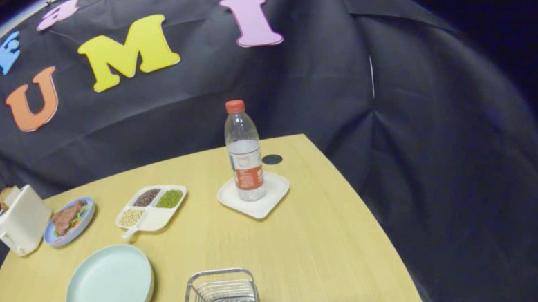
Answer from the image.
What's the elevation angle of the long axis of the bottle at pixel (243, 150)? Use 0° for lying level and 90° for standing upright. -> 82°
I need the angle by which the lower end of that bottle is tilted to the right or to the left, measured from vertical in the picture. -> right by 11°
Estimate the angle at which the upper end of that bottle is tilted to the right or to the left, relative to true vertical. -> right by 2°
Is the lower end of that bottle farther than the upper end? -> yep
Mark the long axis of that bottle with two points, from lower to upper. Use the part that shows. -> (253, 200) and (233, 100)
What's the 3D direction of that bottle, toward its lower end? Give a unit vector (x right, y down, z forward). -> (0.10, 0.95, 0.30)
